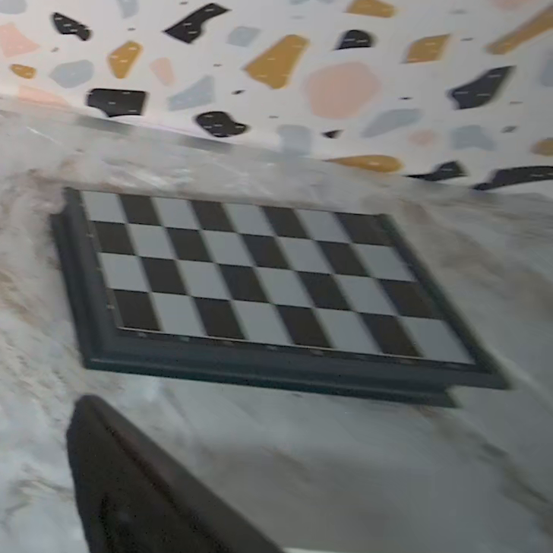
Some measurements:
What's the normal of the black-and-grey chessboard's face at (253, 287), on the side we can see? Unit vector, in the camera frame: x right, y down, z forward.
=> (0.54, -0.52, -0.66)
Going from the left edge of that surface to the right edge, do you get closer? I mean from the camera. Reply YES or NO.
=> NO
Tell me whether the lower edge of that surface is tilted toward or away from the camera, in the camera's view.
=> Toward
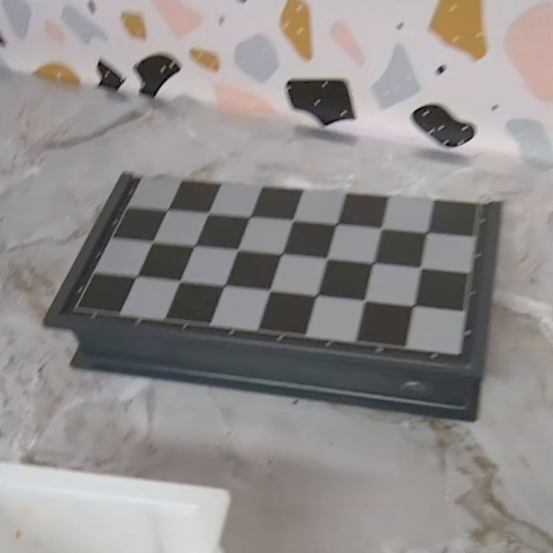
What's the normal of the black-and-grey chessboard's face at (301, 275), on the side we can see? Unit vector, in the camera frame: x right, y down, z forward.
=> (-0.16, -0.71, -0.69)
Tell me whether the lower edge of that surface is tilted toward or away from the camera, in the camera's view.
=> Toward
